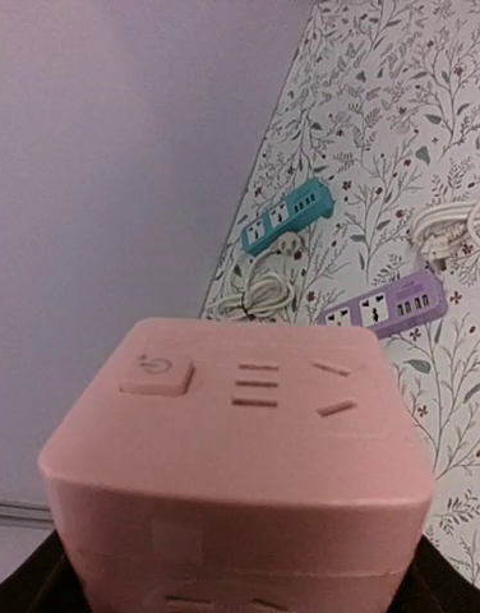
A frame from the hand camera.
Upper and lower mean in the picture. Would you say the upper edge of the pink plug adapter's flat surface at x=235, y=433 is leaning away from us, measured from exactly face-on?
Yes
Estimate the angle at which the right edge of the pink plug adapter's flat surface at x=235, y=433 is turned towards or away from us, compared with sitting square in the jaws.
0°
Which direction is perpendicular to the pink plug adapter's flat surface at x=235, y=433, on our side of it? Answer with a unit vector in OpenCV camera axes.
x=0.02, y=-0.93, z=-0.37
